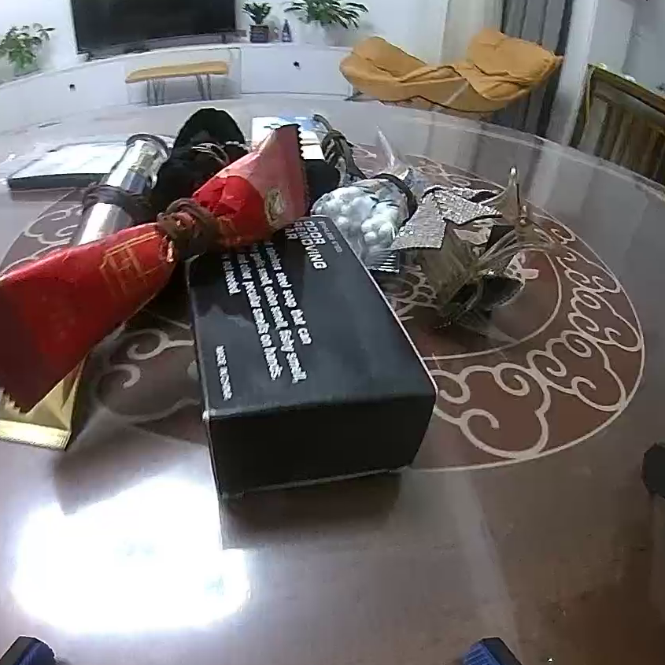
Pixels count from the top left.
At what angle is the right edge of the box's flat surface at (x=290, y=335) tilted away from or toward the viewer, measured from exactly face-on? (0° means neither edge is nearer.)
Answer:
3° away from the viewer
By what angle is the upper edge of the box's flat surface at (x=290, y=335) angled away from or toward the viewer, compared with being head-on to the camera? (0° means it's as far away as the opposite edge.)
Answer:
51° away from the viewer
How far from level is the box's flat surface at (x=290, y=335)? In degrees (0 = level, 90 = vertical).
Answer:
1°
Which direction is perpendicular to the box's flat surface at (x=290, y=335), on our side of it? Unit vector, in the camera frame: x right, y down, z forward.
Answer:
(0.10, -0.77, -0.62)
